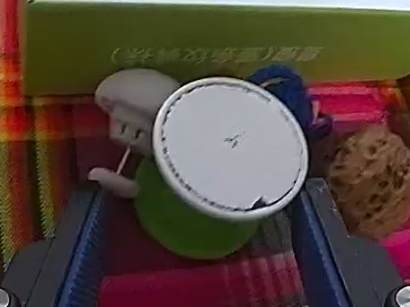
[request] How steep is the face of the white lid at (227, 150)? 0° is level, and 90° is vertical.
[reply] 2 deg
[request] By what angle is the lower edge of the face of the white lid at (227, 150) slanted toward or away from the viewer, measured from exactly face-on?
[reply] 29 deg toward the viewer
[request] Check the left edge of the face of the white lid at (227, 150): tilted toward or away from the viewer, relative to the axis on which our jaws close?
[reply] toward the viewer
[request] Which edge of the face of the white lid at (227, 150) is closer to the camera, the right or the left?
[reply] the left edge
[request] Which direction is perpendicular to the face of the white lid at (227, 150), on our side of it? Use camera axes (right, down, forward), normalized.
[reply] (0.24, -0.46, -0.85)
